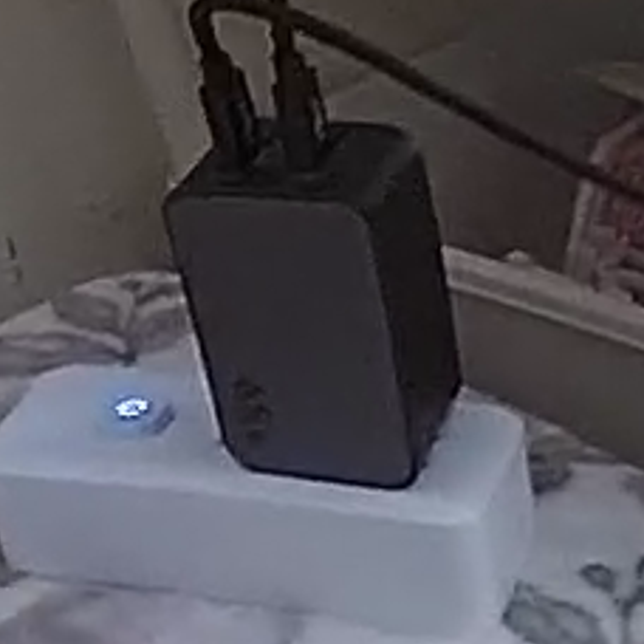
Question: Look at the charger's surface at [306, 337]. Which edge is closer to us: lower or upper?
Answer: upper

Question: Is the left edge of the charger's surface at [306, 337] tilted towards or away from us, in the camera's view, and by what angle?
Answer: away by 18°

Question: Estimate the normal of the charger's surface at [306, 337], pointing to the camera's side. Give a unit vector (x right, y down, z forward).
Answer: [-0.26, 0.51, -0.82]

